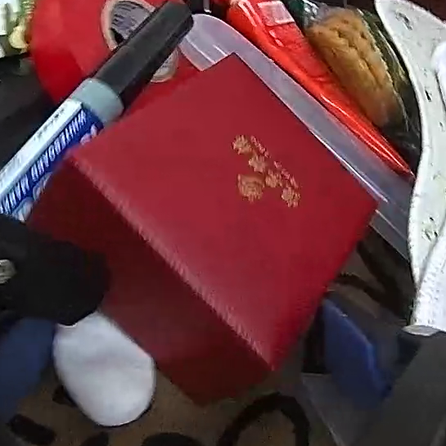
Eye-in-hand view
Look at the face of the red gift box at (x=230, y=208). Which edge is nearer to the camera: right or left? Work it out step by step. Normal (right, down, forward): [0.51, -0.50, -0.70]
Result: left
